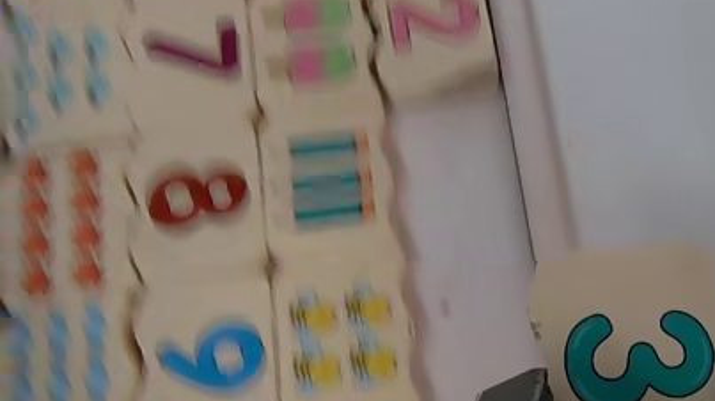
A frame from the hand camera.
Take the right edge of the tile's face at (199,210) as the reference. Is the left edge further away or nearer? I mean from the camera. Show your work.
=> Normal (right, down, forward): x=-0.22, y=-0.42, z=-0.88
Result: further away
